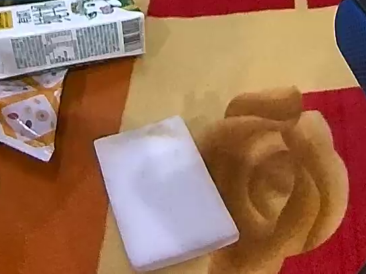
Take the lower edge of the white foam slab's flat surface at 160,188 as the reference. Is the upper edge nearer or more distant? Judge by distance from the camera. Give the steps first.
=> Normal (right, down, forward): [-0.06, -0.44, -0.90]
Result: More distant
